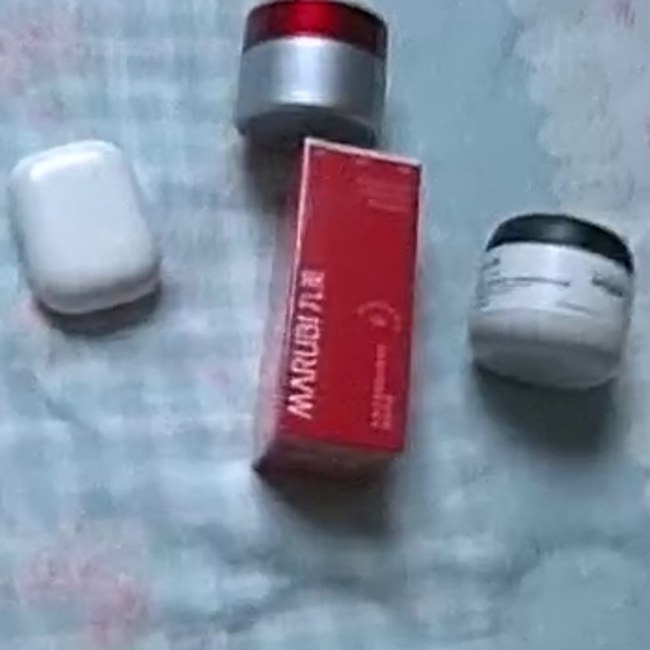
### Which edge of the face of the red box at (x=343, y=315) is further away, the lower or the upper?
the upper edge

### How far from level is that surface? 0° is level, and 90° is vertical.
2 degrees

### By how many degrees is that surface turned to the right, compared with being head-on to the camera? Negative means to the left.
16

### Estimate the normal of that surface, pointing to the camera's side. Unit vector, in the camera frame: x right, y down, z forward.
[0.24, -0.34, -0.91]

